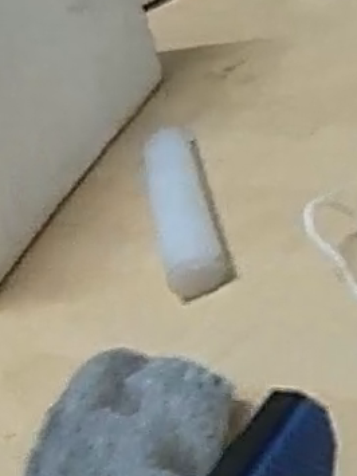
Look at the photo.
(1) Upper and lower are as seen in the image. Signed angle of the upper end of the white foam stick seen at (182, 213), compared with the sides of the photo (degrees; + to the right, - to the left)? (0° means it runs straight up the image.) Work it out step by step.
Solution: Ends: upper (164, 128); lower (204, 297)
Result: -13
